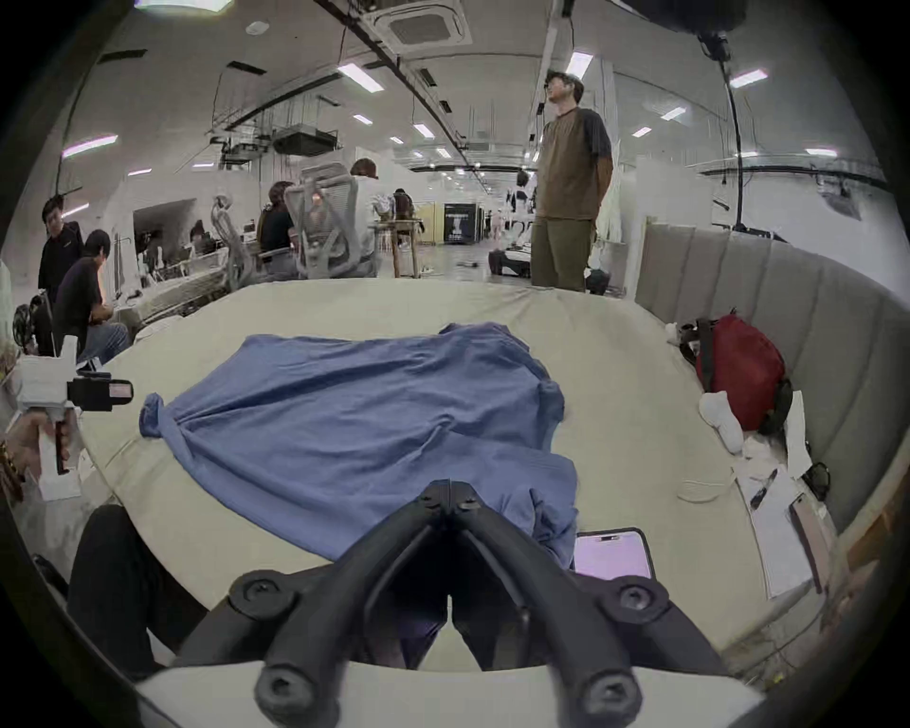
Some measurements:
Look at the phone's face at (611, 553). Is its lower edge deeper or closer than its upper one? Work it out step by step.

Normal (right, down, forward): [0.02, -0.89, -0.46]
Result: Closer.

